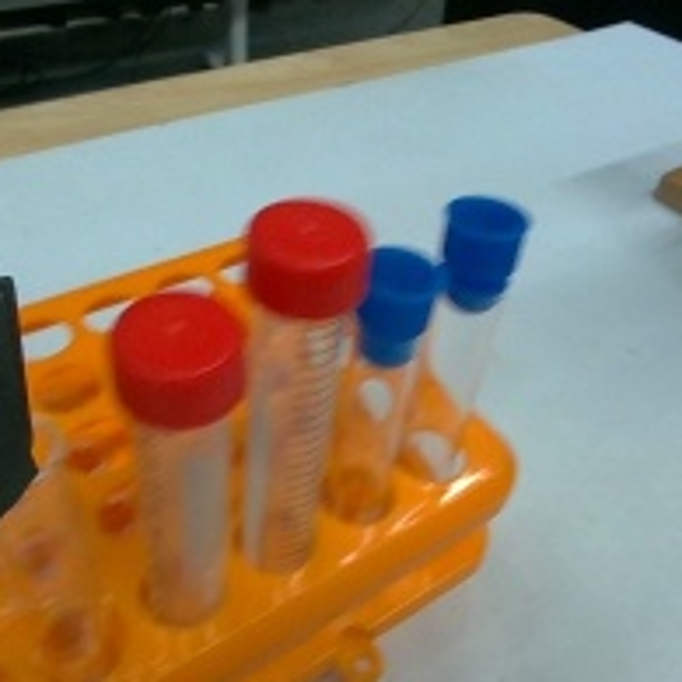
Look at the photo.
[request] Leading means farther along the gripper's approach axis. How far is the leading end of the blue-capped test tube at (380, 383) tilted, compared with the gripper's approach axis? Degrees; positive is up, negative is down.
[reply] -69
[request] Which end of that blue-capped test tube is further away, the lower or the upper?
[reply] lower
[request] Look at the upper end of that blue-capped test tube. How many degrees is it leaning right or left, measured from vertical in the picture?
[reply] right by 12°
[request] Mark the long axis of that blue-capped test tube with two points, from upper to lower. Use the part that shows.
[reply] (409, 250) and (350, 520)
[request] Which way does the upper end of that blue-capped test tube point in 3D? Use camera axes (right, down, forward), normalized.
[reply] (0.12, -0.72, -0.68)
